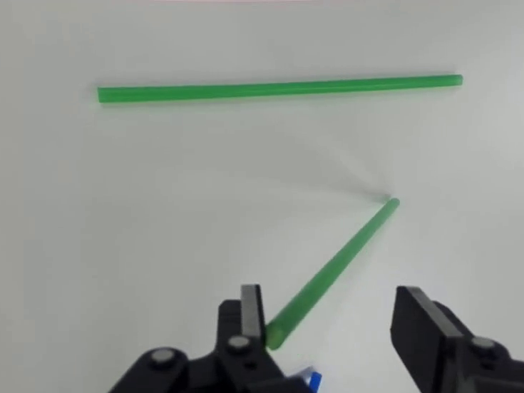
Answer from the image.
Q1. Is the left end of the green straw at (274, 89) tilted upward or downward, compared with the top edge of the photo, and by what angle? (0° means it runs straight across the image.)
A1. Down by 2 degrees.

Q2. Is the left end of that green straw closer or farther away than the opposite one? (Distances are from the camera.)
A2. Closer.

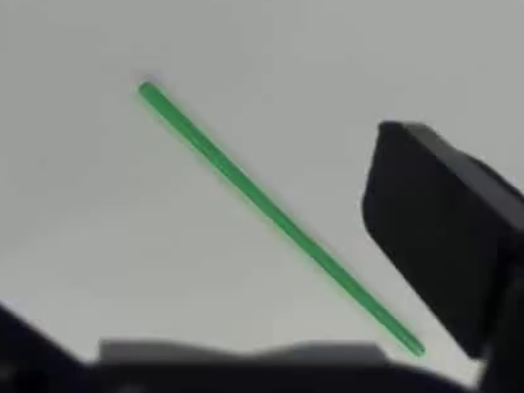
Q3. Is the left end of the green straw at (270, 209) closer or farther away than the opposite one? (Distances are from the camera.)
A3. Closer.

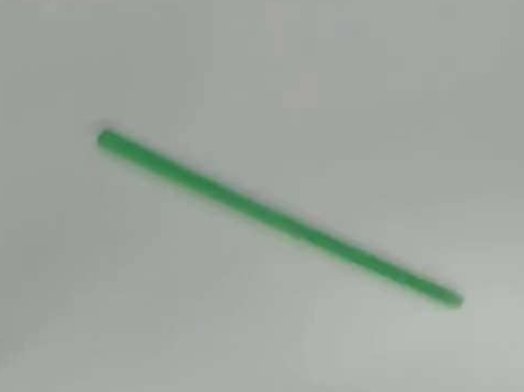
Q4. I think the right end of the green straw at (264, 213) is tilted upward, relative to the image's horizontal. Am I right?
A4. No.

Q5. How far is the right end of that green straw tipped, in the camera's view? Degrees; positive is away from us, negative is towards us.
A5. 39

